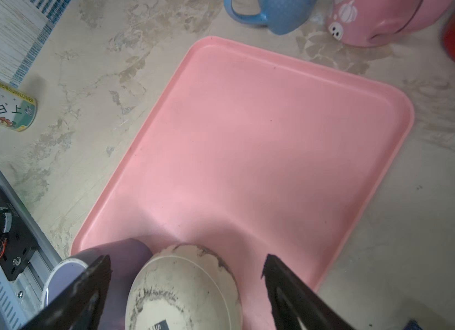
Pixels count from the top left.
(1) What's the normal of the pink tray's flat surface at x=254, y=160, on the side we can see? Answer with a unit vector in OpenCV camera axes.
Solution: (-0.15, -0.23, -0.96)
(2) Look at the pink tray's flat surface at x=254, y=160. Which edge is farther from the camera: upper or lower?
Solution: upper
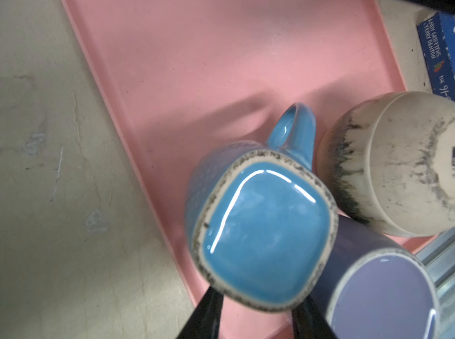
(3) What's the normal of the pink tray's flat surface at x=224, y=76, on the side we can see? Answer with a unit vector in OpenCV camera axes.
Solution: (0.07, -0.01, -1.00)
